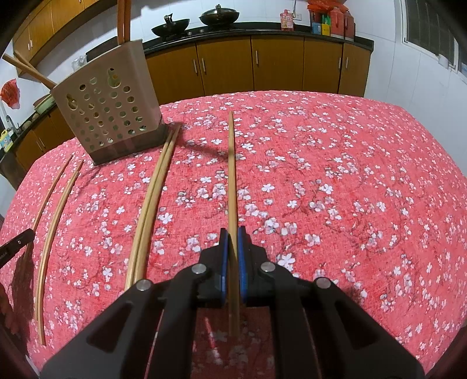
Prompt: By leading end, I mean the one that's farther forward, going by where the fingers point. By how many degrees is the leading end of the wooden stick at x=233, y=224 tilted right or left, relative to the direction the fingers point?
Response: 1° left

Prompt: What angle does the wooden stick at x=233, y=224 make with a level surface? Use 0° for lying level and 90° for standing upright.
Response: 0°

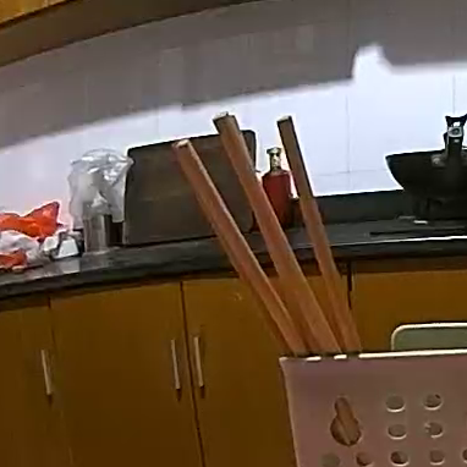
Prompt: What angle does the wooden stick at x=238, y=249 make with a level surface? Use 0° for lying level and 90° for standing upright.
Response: 59°

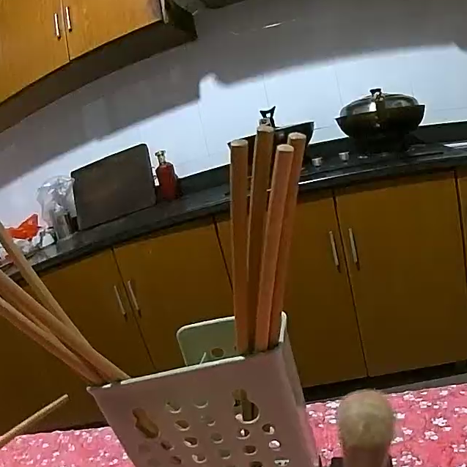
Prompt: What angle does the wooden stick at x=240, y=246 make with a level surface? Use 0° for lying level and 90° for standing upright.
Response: 64°

